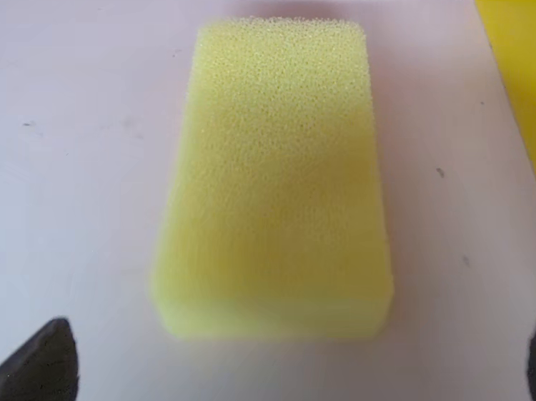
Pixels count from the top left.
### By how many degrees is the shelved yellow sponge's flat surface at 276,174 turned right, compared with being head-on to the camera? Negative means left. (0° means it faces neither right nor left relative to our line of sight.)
-1

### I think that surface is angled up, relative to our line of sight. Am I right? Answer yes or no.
Yes.

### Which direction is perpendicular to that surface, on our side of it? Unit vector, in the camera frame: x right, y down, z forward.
x=-0.03, y=-0.50, z=-0.87

